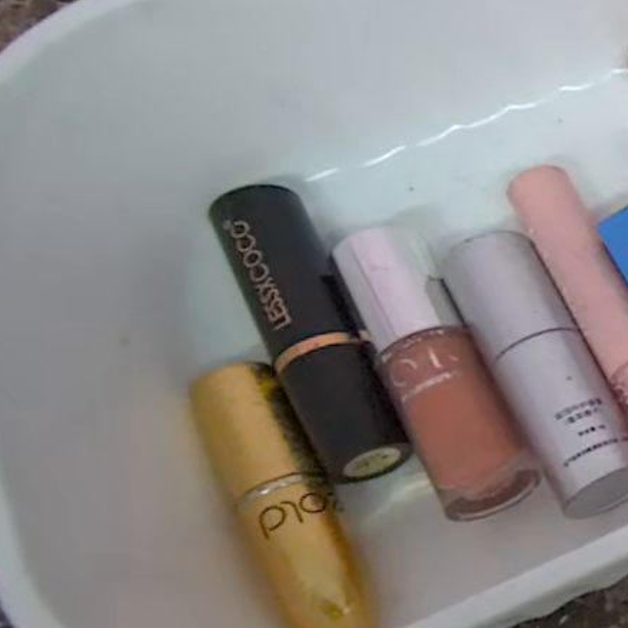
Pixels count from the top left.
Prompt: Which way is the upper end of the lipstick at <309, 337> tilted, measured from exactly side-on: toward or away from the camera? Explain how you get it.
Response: Ends: upper <246, 185>; lower <369, 479>
Axis, lower to upper (right, down, forward): (-0.27, -0.83, 0.48)
Result: away from the camera

